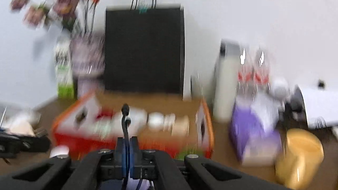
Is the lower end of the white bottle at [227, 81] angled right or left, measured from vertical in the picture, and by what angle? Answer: 7 deg left
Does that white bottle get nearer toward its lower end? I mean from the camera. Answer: no
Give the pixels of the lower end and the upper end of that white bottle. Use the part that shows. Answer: [220, 122] and [231, 40]
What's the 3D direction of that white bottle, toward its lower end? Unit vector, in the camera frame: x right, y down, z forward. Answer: (-0.05, 0.93, 0.37)
